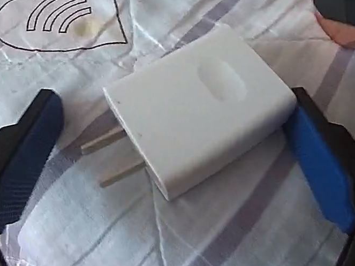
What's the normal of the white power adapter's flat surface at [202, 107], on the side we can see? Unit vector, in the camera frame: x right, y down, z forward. x=0.01, y=-0.38, z=-0.92
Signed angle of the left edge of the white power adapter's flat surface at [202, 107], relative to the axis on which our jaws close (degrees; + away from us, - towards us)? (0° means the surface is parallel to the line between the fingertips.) 1
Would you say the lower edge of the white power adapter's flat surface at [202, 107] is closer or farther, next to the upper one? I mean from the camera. Closer
